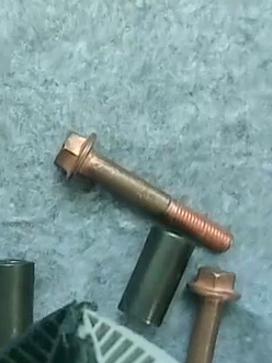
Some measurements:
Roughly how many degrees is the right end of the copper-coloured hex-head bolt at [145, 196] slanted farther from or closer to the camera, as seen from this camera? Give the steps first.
Ends: right [231, 245]; left [61, 146]
Axis, left to right (right, down, forward): [0.85, 0.50, 0.16]
Result: Farther by 12 degrees
